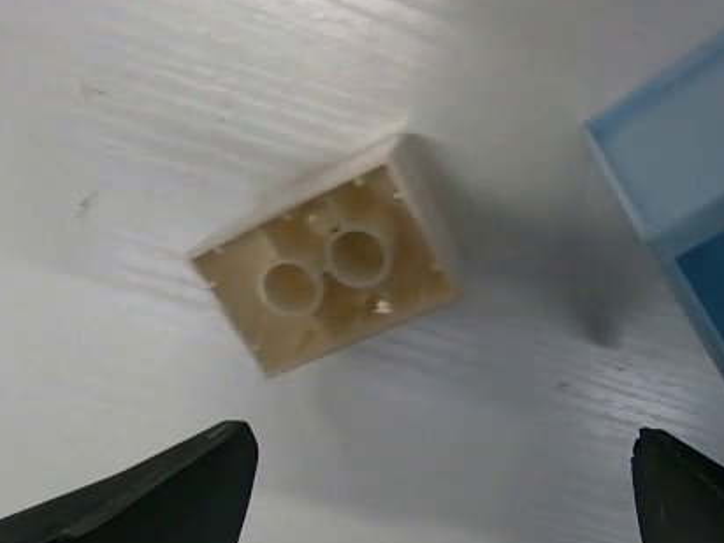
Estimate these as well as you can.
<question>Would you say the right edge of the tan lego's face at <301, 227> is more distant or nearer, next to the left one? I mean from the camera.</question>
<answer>nearer</answer>
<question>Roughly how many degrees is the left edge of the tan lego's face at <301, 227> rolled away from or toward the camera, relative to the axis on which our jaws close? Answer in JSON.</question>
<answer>{"direction": "away", "degrees": 1}</answer>
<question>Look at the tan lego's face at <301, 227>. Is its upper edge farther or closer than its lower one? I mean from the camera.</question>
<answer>closer</answer>
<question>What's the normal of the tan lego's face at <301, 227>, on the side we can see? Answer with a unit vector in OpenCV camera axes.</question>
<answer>[-0.15, 0.35, -0.92]</answer>
